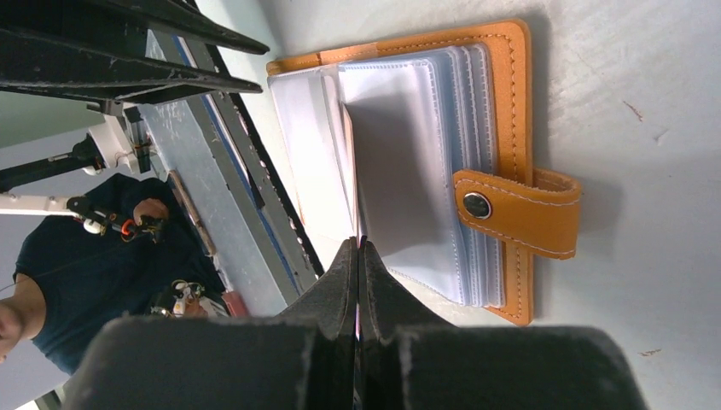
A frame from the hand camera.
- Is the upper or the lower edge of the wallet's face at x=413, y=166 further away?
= lower
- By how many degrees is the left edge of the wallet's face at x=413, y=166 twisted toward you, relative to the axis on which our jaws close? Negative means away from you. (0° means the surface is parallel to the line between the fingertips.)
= -49
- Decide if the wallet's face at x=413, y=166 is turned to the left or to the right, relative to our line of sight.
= left
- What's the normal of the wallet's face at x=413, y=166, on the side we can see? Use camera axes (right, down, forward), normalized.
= x=-0.75, y=0.44, z=-0.49
